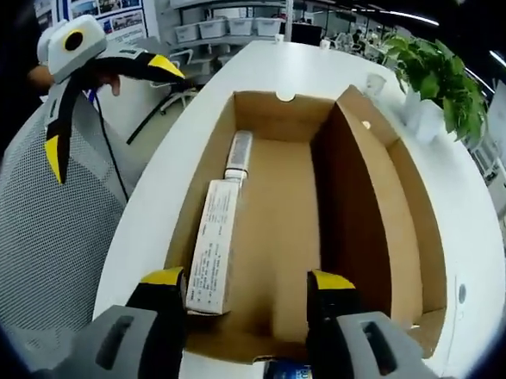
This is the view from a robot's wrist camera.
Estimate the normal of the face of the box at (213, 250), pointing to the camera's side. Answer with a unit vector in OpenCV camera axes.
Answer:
x=0.03, y=-0.58, z=-0.81
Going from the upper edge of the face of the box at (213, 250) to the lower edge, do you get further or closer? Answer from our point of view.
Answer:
closer
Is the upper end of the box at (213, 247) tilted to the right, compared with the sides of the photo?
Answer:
yes
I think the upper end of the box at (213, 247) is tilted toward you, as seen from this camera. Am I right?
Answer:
no
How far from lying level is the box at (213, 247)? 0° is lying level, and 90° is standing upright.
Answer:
0°
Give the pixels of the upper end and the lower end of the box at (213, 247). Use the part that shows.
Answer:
(224, 179) and (205, 314)
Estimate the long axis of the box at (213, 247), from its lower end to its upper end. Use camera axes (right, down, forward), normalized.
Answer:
x=0.05, y=-0.81, z=0.58
